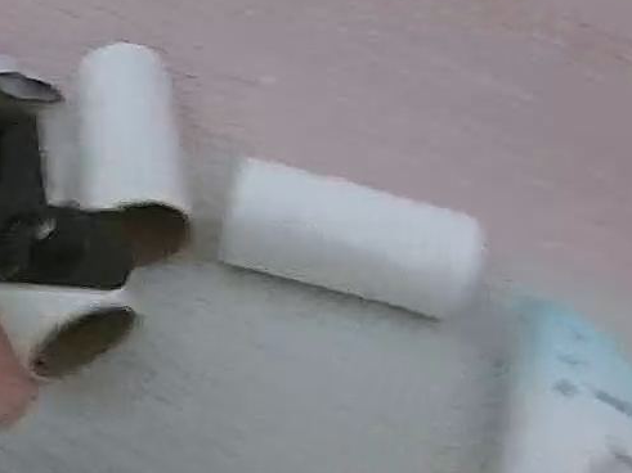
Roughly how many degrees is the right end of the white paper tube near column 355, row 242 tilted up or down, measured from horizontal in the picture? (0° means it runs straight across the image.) 16 degrees down
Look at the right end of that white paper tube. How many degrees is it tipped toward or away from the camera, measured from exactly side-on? 7 degrees away
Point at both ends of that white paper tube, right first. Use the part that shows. column 481, row 279 and column 227, row 208
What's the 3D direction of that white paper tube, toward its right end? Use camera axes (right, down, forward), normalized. x=0.96, y=0.25, z=0.06
